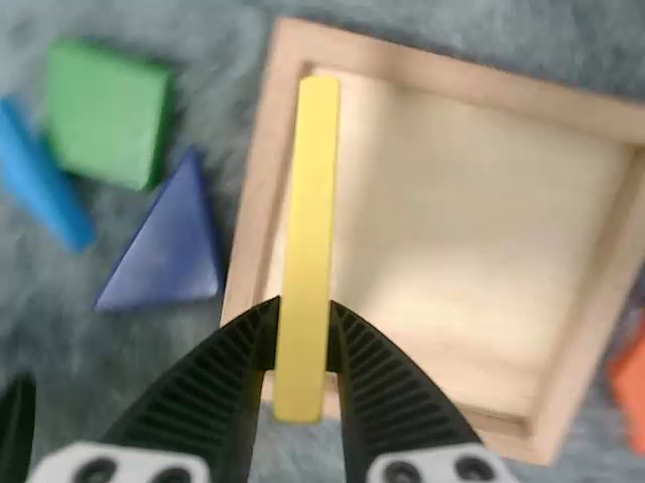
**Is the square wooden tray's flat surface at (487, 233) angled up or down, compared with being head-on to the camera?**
Down

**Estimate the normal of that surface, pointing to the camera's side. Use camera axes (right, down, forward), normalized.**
x=-0.11, y=0.24, z=-0.96

